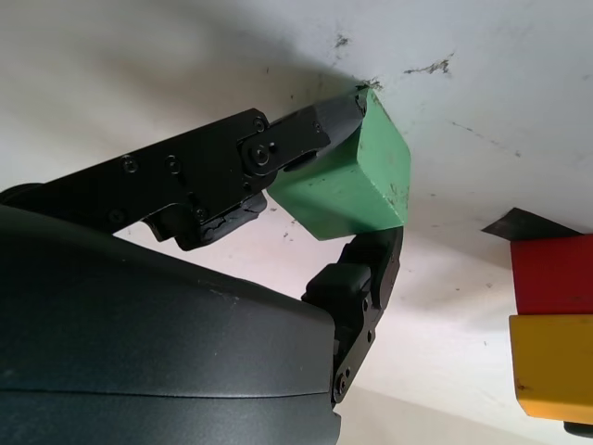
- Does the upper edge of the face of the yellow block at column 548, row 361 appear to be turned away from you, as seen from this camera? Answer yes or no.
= yes
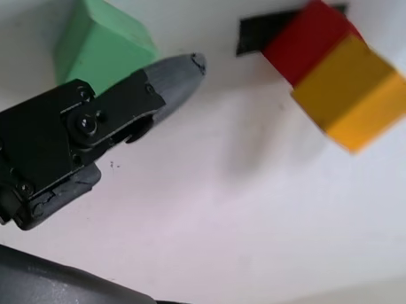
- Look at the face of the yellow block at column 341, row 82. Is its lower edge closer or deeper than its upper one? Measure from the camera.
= closer
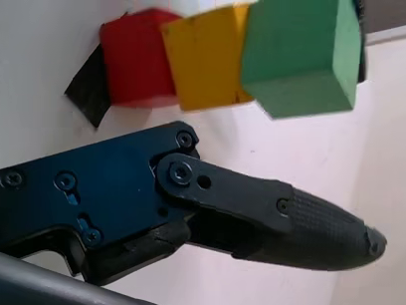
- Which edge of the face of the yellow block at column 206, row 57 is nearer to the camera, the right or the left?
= right
